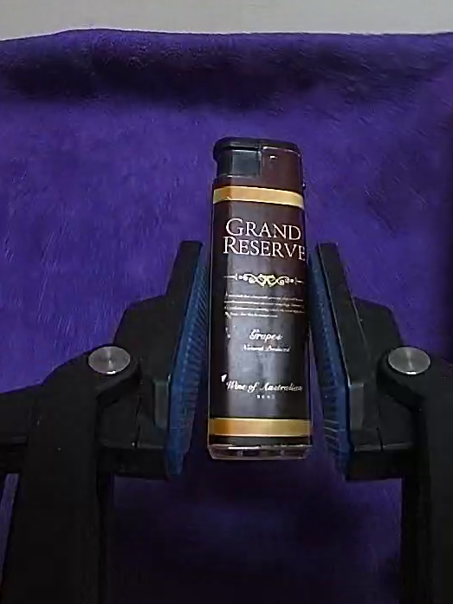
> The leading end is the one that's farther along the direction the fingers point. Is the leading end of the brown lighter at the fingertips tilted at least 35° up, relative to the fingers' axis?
Yep
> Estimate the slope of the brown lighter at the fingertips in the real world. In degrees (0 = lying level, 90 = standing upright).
7°
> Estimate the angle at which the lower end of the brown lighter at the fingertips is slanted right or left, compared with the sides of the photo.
Left by 2°
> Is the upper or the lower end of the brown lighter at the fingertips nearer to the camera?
Lower
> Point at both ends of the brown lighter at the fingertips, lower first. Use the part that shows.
[254, 461] and [265, 138]
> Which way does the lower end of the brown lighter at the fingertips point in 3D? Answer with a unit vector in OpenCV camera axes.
[-0.05, 0.98, -0.20]
